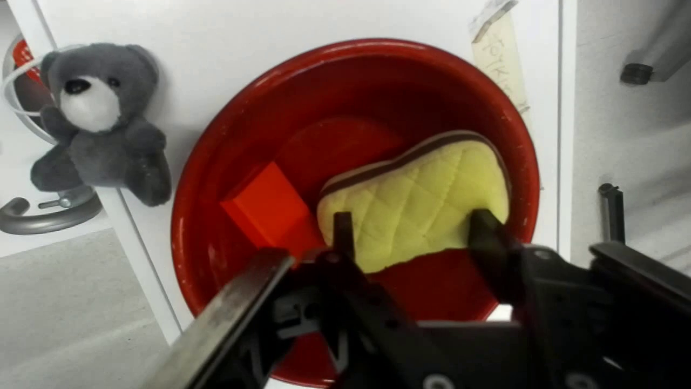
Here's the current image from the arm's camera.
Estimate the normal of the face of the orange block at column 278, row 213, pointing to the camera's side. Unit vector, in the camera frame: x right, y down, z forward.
x=0.64, y=-0.15, z=-0.75
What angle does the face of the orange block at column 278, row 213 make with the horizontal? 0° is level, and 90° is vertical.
39 degrees
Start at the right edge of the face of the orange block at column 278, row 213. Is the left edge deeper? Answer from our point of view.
no
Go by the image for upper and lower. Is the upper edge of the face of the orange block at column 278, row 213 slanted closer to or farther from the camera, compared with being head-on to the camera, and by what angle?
farther by 7 degrees
